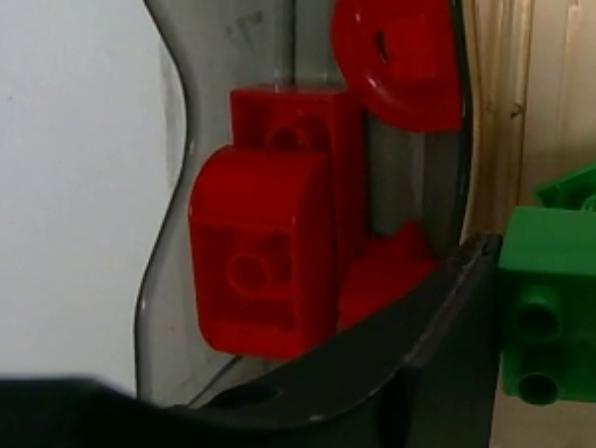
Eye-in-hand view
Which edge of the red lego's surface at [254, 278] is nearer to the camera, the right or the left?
right
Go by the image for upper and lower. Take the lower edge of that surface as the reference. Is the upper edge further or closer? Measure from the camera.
closer
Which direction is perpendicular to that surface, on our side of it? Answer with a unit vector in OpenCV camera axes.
[-0.41, 0.37, -0.83]
